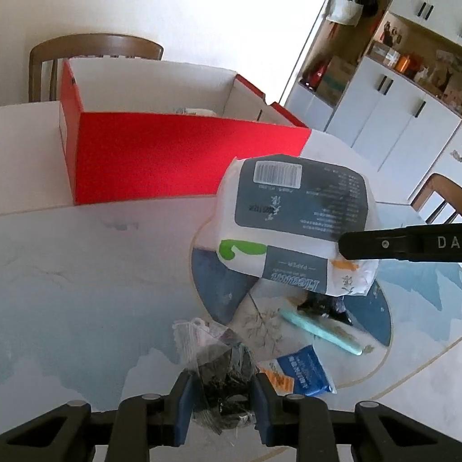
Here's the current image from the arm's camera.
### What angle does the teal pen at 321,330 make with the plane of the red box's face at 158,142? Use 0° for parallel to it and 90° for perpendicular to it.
43°

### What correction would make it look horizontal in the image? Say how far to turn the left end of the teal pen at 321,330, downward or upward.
turn it downward by 24°

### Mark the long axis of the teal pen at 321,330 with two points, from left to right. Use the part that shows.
278,310 and 364,349

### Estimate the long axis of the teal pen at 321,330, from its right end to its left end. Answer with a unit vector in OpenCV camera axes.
x=-0.91, y=-0.41, z=0.01

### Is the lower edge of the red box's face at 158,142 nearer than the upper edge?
no

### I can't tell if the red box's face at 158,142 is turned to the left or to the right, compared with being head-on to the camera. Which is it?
to the right

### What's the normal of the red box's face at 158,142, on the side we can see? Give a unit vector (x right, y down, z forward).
x=0.42, y=0.71, z=-0.57

